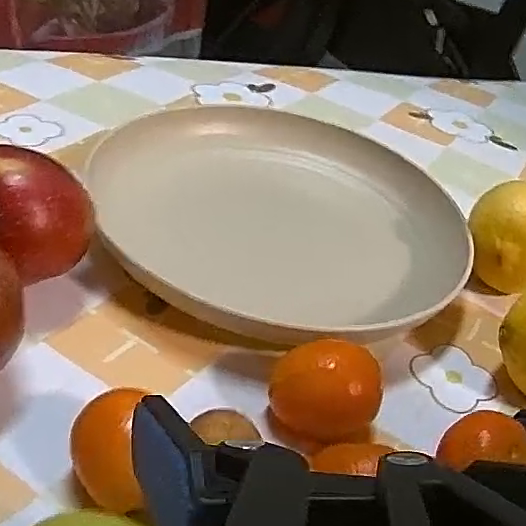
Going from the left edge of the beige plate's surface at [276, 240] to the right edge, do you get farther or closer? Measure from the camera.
farther

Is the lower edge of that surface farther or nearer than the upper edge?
nearer

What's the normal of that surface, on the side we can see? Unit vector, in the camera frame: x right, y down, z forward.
(0.22, -0.78, -0.58)

